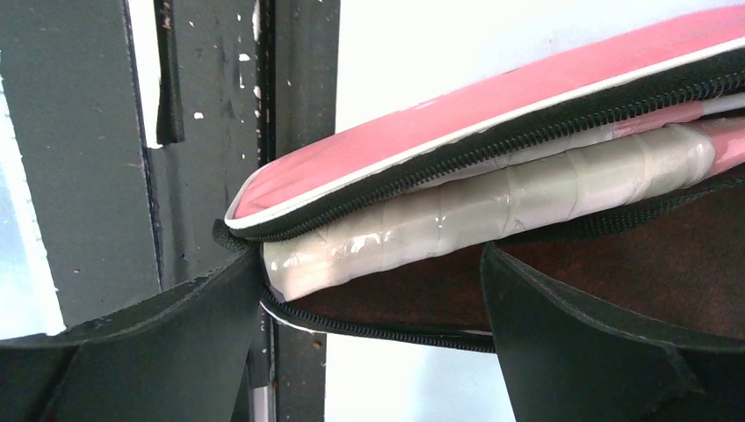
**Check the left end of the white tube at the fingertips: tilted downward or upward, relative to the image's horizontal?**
downward

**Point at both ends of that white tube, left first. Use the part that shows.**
x=267, y=272 and x=711, y=141

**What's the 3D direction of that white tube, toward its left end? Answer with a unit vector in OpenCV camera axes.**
x=-0.96, y=0.28, z=0.00

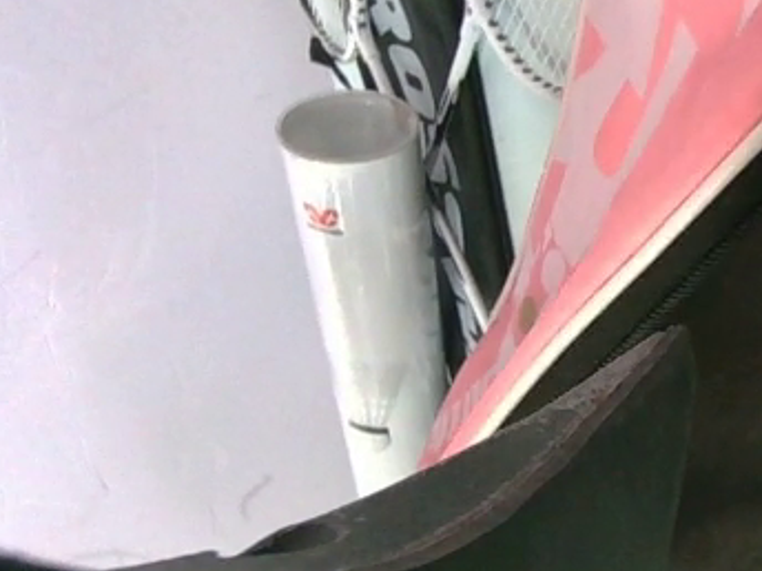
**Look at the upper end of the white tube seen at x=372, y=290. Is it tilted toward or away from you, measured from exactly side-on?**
toward me

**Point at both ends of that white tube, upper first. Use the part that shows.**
x=341, y=92 and x=403, y=486

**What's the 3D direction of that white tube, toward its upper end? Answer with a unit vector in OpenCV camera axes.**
x=-0.11, y=-0.75, z=-0.65

